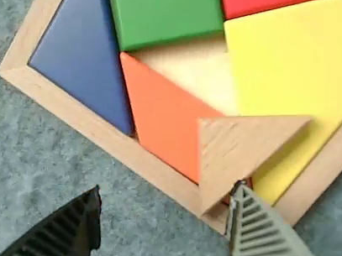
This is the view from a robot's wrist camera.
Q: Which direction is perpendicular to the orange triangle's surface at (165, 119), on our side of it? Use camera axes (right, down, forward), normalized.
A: (-0.10, 0.11, -0.99)
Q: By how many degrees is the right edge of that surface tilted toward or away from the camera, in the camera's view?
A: Toward by 7°.
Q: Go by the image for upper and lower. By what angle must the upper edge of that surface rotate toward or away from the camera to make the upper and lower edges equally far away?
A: Turn it away from the camera by 5°.
